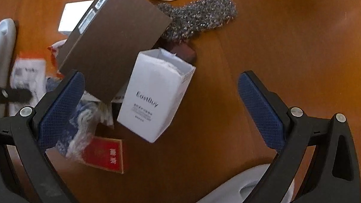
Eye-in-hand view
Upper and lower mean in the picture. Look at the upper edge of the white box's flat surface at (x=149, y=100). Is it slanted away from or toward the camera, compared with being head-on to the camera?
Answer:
Toward.
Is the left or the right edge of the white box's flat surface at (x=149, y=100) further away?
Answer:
The left edge.
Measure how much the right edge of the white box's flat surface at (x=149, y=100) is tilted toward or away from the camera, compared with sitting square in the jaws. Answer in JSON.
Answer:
{"direction": "toward", "degrees": 21}
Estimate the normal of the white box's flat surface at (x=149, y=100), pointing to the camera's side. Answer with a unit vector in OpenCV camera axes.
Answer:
[-0.25, 0.33, -0.91]
